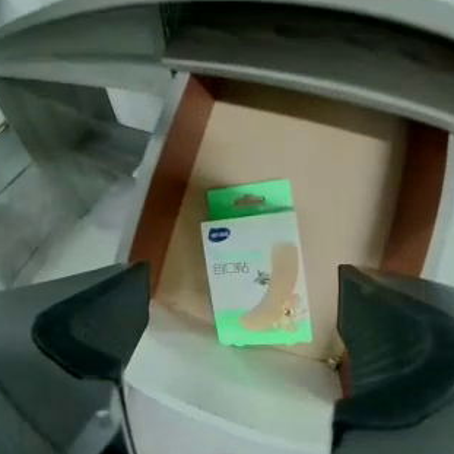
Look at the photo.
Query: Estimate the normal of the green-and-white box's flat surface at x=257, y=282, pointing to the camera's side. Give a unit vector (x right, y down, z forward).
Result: x=-0.25, y=0.13, z=-0.96
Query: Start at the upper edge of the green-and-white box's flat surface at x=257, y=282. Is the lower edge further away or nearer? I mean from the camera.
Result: Further away.
